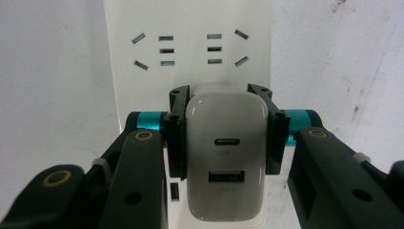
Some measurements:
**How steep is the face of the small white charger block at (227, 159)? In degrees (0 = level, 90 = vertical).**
1°.

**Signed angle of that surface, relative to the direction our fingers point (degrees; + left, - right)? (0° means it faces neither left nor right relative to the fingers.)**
0

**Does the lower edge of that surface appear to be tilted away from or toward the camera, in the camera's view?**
Away.

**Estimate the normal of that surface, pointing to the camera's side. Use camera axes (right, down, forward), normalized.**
(0.00, 0.23, -0.97)

